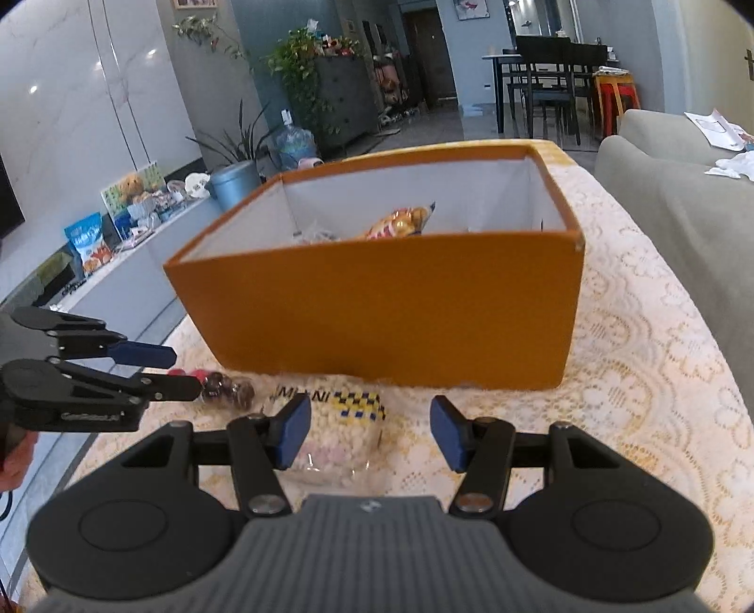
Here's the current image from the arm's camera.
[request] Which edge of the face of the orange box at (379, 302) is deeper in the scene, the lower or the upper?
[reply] the lower edge
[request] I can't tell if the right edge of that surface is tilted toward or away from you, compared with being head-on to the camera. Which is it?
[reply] toward
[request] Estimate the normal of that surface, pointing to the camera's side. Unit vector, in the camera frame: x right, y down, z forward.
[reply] [-0.25, 0.61, -0.75]
